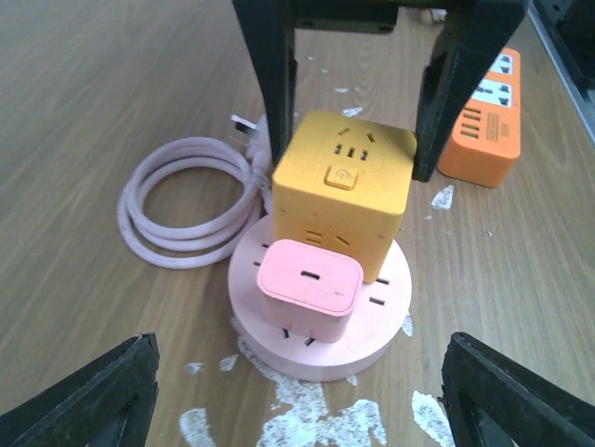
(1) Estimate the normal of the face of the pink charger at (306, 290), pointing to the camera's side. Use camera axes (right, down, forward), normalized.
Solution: x=-0.01, y=-0.52, z=-0.85
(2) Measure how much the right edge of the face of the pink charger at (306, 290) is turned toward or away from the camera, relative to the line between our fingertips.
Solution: 0°
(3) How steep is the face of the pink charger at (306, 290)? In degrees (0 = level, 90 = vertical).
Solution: 5°
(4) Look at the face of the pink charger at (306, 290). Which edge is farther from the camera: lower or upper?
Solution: upper
